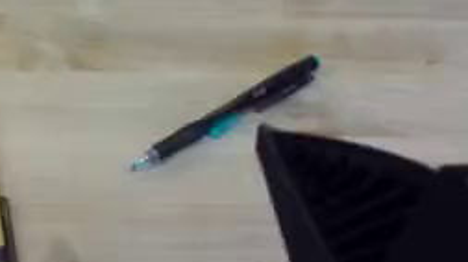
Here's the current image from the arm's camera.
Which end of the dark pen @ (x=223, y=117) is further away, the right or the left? the right end
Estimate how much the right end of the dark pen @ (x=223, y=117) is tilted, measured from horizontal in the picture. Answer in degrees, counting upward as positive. 29
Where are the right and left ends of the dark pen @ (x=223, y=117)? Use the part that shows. (x=320, y=63) and (x=130, y=168)
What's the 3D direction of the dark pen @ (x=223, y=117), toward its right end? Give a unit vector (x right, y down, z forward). [0.79, -0.46, 0.40]
